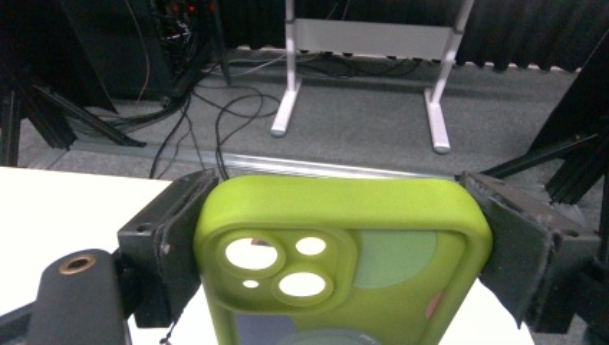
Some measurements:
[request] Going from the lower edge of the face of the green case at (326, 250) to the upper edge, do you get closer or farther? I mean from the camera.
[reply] Closer
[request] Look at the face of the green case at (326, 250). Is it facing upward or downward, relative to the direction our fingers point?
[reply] Down
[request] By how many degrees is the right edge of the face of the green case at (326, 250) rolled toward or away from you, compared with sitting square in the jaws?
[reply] Away by 1 deg
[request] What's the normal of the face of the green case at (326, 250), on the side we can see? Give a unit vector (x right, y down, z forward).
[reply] x=0.03, y=0.53, z=-0.85
